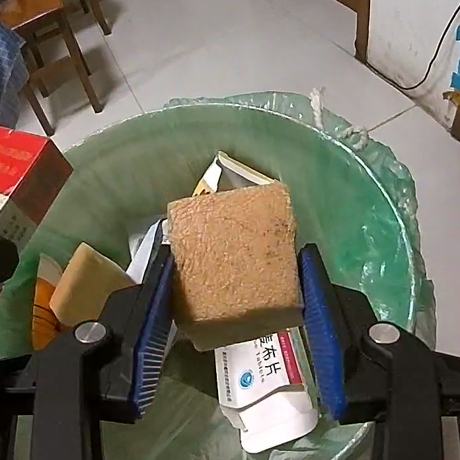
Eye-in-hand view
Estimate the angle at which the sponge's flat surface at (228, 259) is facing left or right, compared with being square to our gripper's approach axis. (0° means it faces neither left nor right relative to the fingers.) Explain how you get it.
Normal (right, down, forward): (-0.09, -0.30, -0.95)
Fingers: (0.02, -0.44, 0.90)
Result: 6° left
